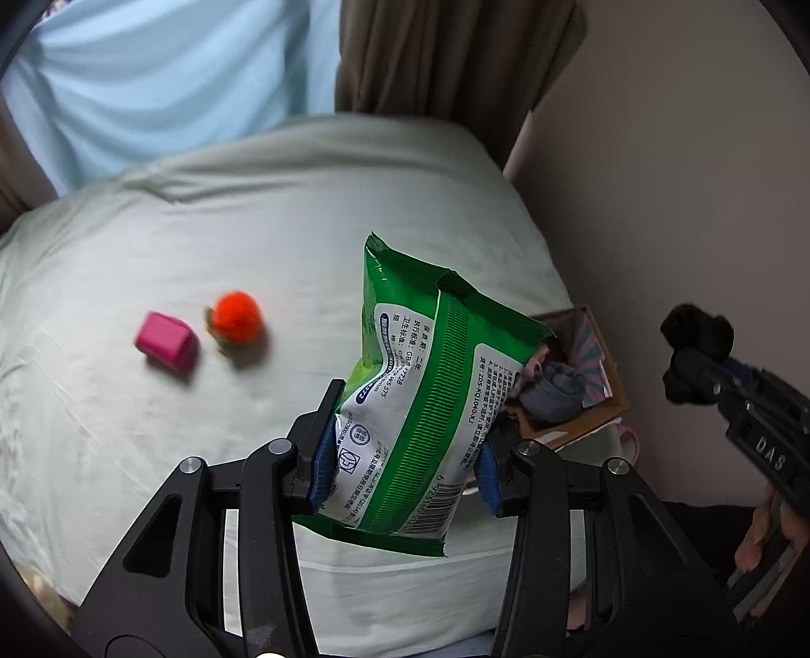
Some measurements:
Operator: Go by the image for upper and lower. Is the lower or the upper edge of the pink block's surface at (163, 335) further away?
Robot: upper
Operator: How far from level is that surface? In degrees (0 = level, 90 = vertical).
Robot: 3 deg
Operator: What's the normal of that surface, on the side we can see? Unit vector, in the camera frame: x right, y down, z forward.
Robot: x=0.21, y=-0.39, z=-0.89
